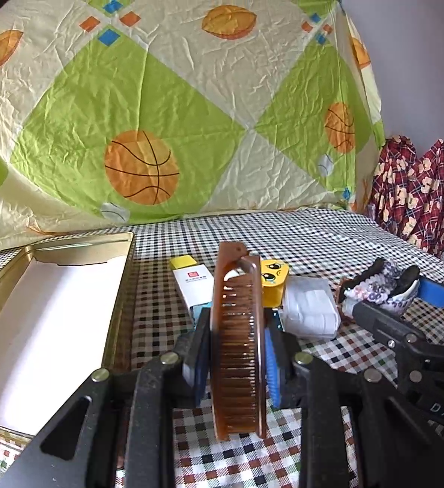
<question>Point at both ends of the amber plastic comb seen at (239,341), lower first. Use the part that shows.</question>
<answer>(242,440) and (235,241)</answer>
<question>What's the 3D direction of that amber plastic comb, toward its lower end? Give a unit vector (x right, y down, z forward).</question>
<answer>x=0.00, y=0.89, z=-0.45</answer>
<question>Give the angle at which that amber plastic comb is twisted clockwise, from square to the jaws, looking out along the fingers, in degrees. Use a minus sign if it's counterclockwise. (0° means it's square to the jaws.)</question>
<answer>-2</answer>
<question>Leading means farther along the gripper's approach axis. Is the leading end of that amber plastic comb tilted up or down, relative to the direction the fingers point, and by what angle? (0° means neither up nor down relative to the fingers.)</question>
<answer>Up by 51°.</answer>
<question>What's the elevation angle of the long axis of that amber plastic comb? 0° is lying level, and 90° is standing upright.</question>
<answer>40°.</answer>
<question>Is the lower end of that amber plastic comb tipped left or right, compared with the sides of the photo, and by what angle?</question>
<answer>Right by 2°.</answer>
